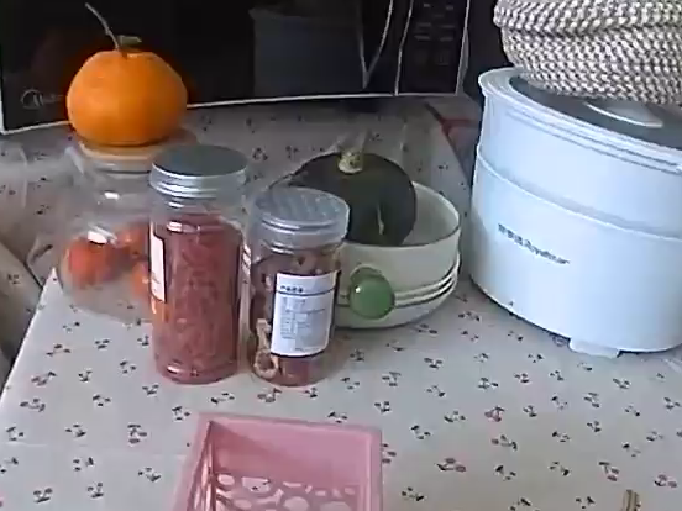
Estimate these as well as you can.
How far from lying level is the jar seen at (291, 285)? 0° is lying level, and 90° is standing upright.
87 deg
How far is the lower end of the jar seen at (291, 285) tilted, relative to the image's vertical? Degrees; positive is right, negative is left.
-5
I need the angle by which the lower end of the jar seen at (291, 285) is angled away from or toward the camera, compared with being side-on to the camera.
25 deg away
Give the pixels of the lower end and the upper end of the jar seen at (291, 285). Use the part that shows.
(282, 385) and (300, 186)
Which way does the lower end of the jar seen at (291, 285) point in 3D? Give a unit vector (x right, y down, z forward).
(-0.12, 0.92, 0.37)
